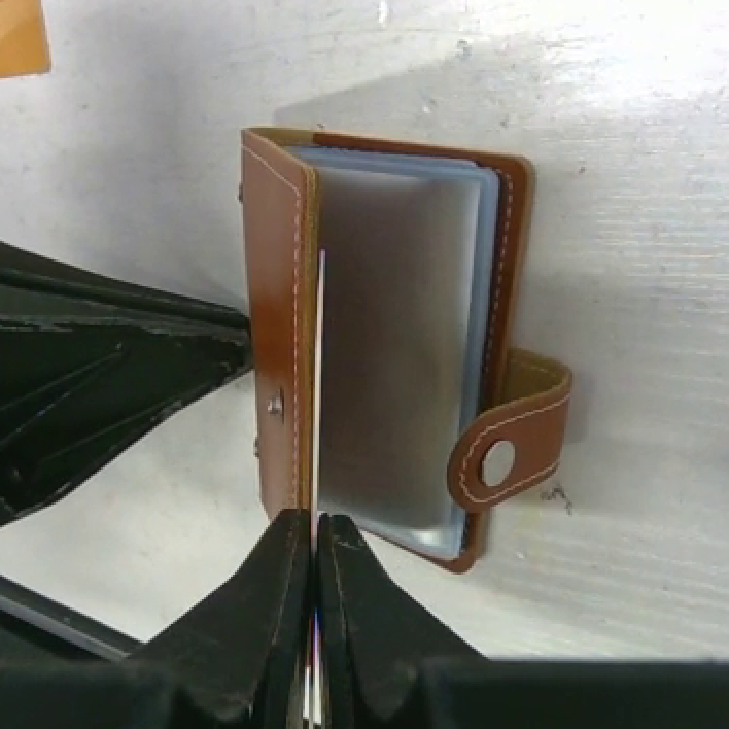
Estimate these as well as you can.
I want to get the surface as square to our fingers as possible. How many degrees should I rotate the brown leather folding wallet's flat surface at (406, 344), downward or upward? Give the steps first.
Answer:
Normal (right, down, forward): [-0.49, 0.31, -0.82]
Fingers: [-0.03, -0.71, 0.70]
Result: Turn it 24 degrees downward
